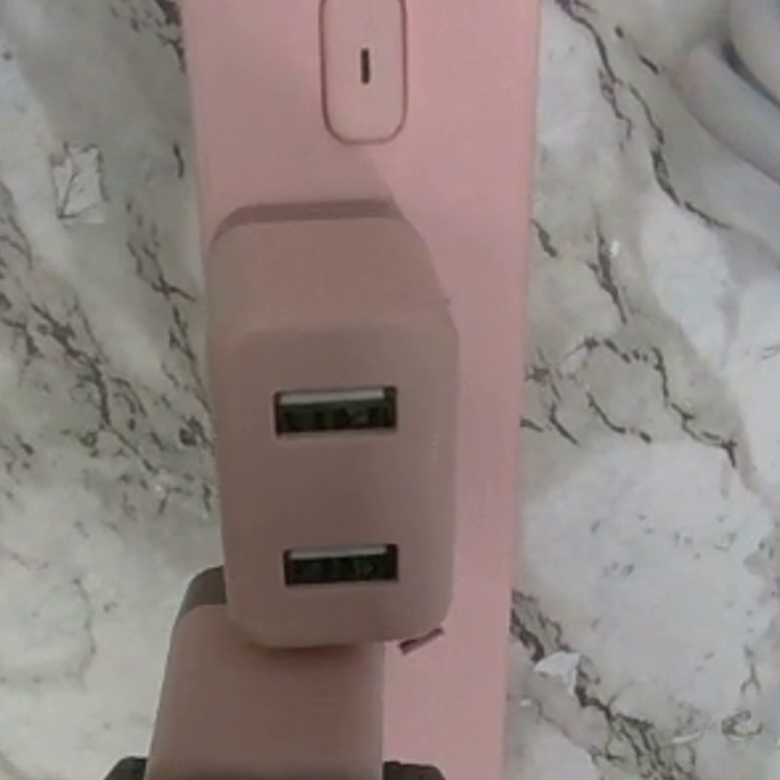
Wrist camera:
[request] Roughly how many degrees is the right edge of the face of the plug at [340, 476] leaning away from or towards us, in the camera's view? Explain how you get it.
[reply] Normal (right, down, forward): [0.12, 0.32, -0.94]
Result: away from us by 5 deg
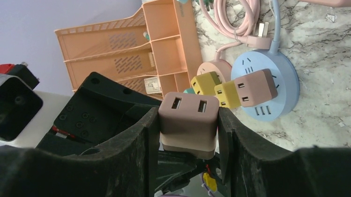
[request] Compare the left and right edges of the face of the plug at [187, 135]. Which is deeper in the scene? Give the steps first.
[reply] Normal (right, down, forward): [-0.23, 0.62, -0.75]
Result: the left edge
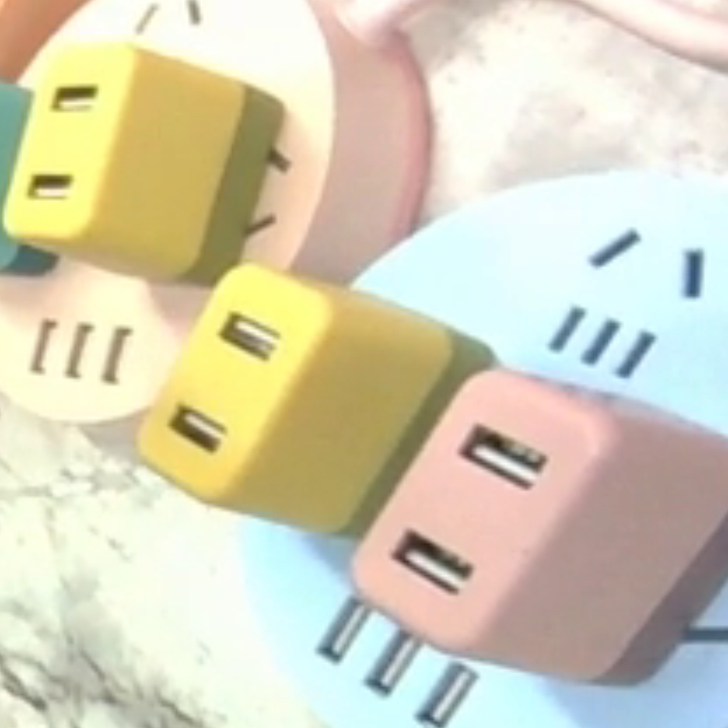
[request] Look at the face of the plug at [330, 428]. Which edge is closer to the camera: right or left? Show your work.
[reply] Normal (right, down, forward): [0.65, 0.38, -0.66]
Result: the left edge
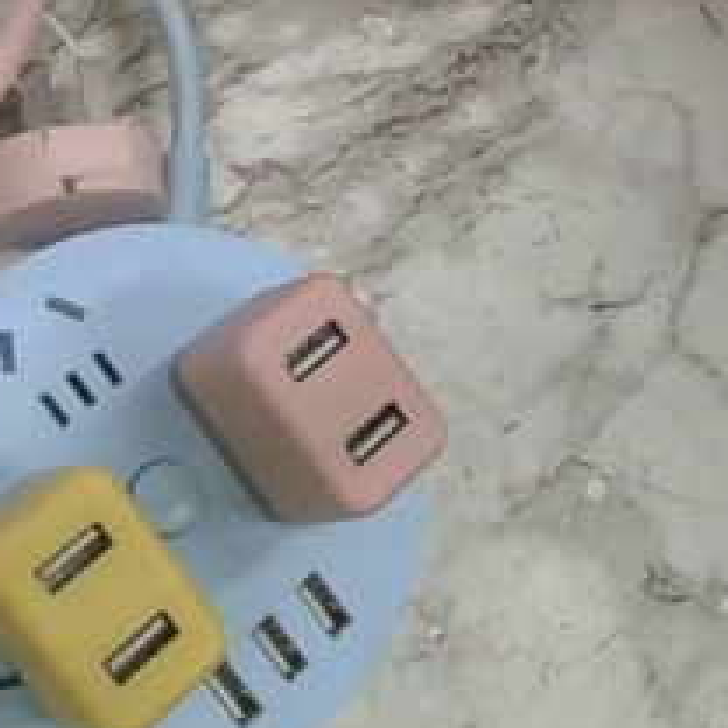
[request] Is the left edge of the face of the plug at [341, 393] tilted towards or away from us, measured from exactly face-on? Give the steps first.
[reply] Normal (right, down, forward): [0.39, -0.10, -0.92]
Result: towards us
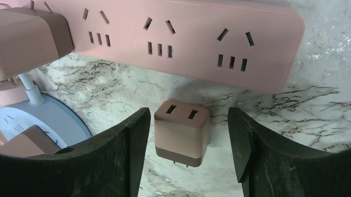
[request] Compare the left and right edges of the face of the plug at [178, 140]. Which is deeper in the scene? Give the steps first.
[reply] Normal (right, down, forward): [-0.38, 0.49, -0.79]
Result: the left edge
